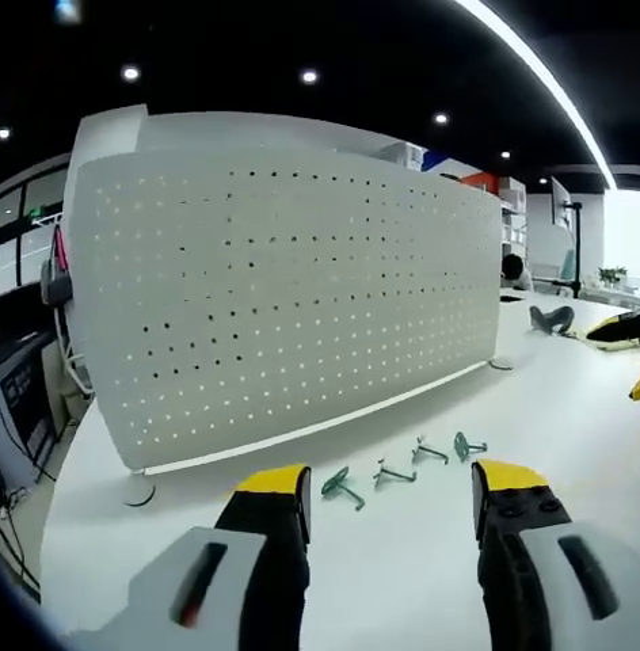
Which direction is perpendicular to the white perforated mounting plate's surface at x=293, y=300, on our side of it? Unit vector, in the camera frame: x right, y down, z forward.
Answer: (0.42, 0.19, -0.89)
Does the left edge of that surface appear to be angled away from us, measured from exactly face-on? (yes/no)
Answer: No.
